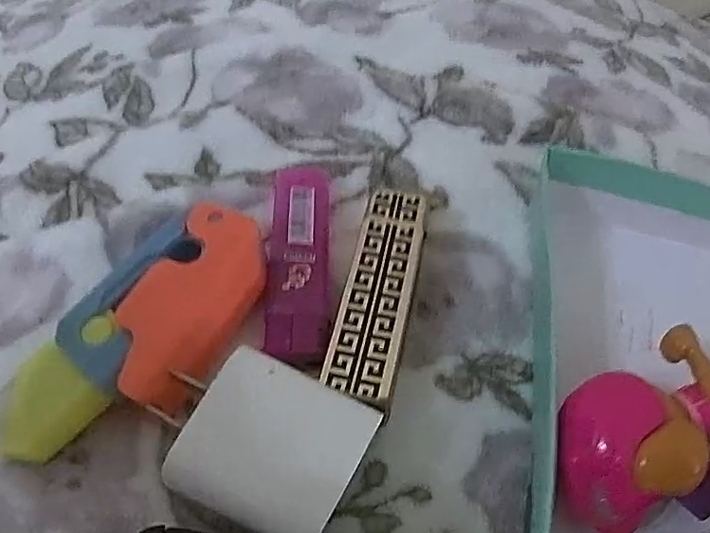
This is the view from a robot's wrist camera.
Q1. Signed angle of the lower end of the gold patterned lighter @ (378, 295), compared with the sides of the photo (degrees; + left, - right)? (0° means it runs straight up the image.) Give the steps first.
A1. Ends: lower (352, 401); upper (402, 189)
Result: 13

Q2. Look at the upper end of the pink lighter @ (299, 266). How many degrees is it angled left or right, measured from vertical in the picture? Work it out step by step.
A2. Ends: upper (302, 166); lower (295, 365)
Result: Right by 2°

